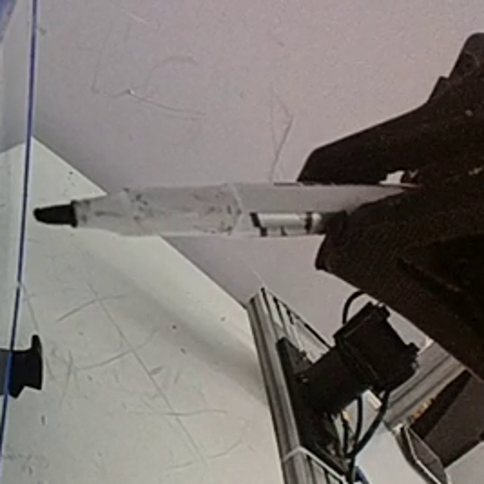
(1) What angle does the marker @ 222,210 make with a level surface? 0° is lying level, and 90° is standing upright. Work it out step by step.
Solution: Ends: right 409,203; left 35,220
Axis, left to right (right, down, forward): x=0.85, y=-0.06, z=0.52
Up: x=0.69, y=-0.70, z=-0.21
Result: 32 degrees
